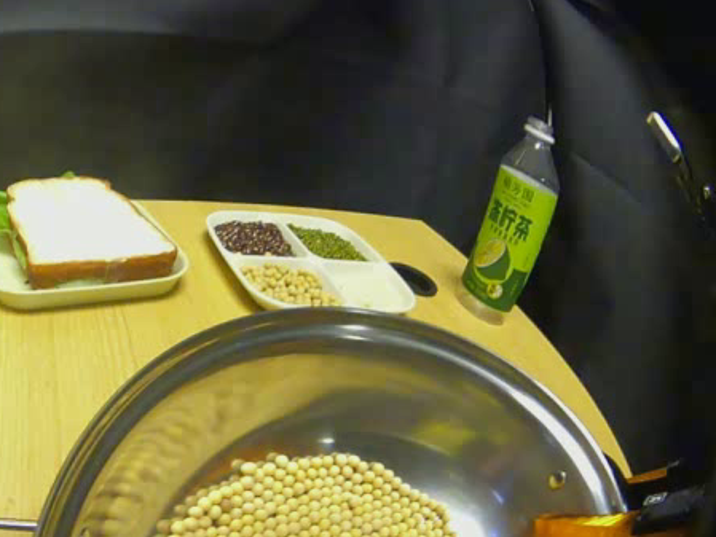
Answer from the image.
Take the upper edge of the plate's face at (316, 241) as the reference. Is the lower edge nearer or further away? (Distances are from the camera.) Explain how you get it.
Normal (right, down, forward): x=0.30, y=-0.87, z=-0.40
Result: Nearer

